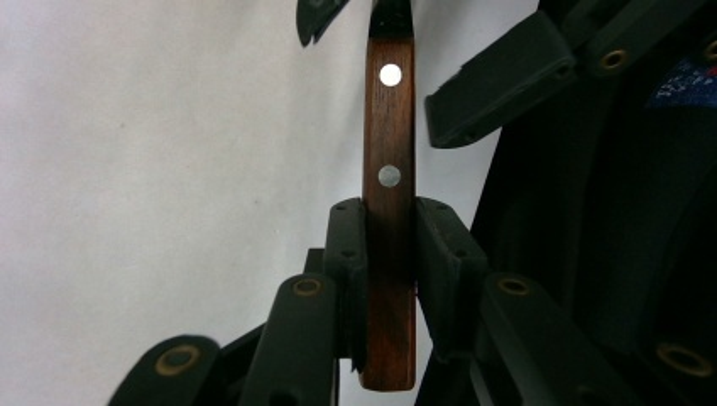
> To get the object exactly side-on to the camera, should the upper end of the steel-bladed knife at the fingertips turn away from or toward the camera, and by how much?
Turn it 5° away from the camera.
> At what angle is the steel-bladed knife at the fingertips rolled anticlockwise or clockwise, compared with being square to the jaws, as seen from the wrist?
2° anticlockwise.
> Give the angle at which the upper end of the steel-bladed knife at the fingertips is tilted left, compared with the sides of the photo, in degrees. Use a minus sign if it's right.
1
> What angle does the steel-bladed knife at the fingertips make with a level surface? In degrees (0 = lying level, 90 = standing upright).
2°.
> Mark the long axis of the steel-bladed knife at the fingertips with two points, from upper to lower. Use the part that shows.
386,0 and 395,391
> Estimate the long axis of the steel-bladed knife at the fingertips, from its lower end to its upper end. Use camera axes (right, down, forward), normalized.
[-0.03, -1.00, -0.07]
